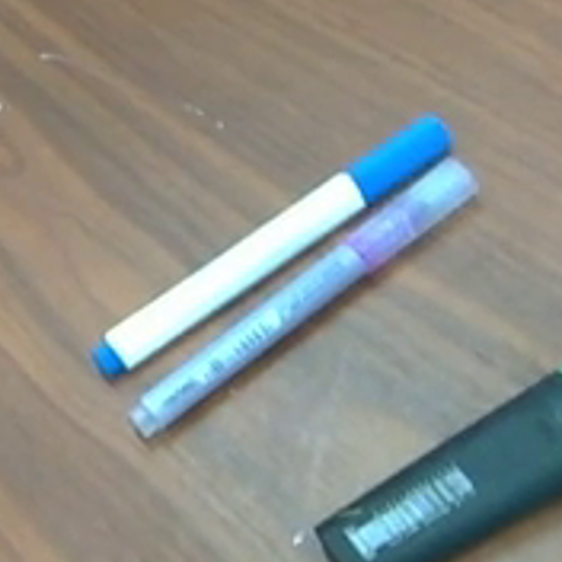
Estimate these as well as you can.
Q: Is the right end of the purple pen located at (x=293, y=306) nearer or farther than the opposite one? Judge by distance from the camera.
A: Farther.
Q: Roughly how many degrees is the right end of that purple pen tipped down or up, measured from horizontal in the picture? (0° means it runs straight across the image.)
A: Up by 37 deg.
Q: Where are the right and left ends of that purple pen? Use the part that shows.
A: (x=469, y=172) and (x=133, y=427)
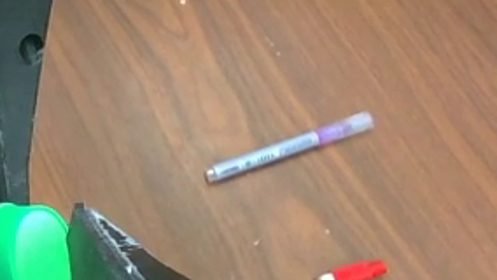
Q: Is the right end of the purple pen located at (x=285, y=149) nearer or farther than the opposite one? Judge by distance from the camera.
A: Farther.
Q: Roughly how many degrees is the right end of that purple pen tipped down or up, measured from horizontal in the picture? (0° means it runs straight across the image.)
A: Up by 19 deg.
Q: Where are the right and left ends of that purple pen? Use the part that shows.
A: (x=372, y=118) and (x=206, y=177)
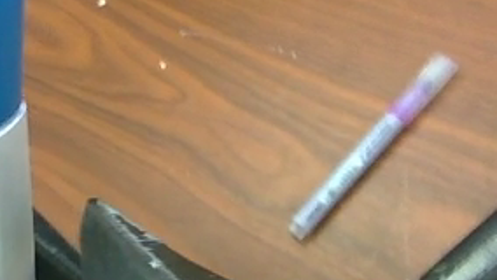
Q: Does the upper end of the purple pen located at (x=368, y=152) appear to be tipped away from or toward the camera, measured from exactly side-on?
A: Away.
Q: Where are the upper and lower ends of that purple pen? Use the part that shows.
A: (x=451, y=60) and (x=291, y=235)
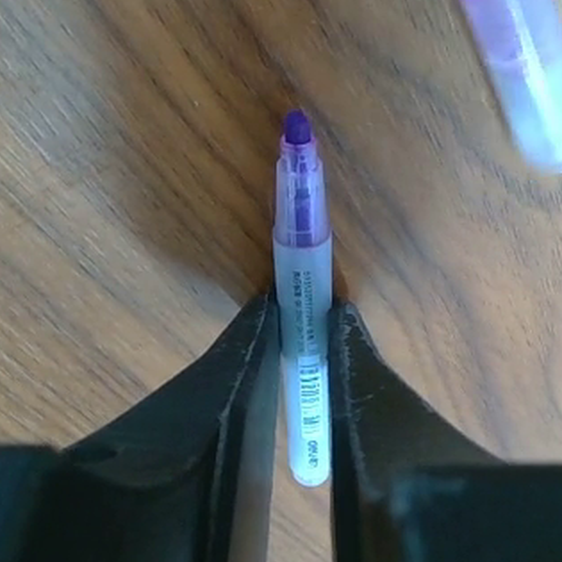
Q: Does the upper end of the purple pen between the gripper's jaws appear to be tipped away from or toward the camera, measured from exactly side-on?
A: Toward.
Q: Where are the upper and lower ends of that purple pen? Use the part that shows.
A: (x=300, y=111) and (x=306, y=485)
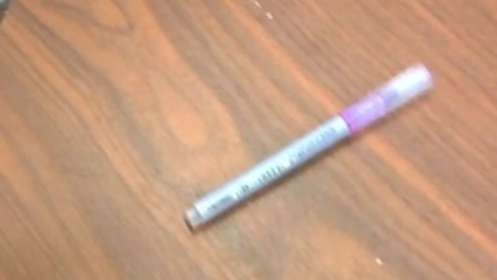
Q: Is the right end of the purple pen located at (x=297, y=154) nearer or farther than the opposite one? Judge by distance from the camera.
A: Farther.
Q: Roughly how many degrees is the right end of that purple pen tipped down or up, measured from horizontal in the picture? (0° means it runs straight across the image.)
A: Up by 32 deg.
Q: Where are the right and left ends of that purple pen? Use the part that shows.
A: (x=429, y=72) and (x=187, y=223)
